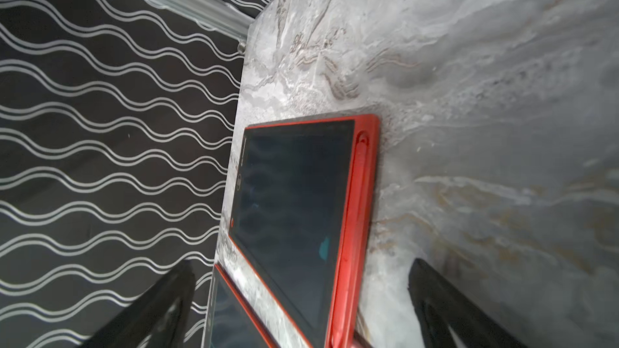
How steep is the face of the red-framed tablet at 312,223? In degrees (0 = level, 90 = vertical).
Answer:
1 degree
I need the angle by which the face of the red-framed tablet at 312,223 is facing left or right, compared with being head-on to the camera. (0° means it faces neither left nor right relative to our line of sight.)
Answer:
52 degrees left
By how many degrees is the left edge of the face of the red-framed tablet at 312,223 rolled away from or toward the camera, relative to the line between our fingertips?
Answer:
54 degrees away from the camera
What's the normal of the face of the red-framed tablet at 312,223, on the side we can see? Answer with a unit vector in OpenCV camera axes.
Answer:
[-0.80, -0.10, -0.59]
